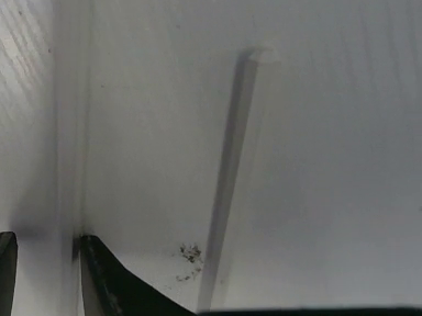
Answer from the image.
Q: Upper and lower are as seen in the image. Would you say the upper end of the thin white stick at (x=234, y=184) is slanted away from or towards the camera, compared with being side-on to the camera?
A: towards
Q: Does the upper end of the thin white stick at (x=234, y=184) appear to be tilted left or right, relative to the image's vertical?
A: right
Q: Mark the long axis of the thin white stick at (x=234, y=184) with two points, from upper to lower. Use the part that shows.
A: (x=262, y=49) and (x=206, y=311)
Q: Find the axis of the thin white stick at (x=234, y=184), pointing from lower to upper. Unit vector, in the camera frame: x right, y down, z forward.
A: x=0.14, y=-0.89, z=-0.44
